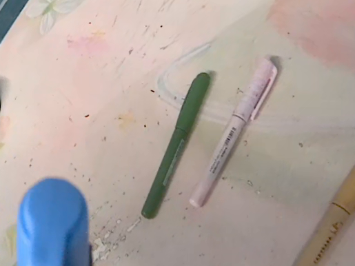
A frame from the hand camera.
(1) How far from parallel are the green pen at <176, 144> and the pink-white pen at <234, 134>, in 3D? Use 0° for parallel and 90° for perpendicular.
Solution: 9 deg
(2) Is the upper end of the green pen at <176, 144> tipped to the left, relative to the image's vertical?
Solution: no
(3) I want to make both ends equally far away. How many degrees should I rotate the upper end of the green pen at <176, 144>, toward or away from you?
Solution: turn it 16 deg toward me
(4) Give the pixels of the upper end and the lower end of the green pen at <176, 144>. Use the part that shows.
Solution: <205, 71> and <147, 218>
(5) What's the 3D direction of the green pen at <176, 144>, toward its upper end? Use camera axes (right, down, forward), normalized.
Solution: (0.39, -0.88, 0.29)
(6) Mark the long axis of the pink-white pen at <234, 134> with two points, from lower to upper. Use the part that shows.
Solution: <194, 206> and <274, 60>
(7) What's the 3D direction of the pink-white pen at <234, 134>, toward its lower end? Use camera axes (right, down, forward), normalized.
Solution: (-0.51, 0.83, -0.21)
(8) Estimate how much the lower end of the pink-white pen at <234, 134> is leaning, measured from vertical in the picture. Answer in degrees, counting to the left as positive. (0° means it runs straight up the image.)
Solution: 29
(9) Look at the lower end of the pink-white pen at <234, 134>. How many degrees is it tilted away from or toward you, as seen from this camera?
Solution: 16 deg toward
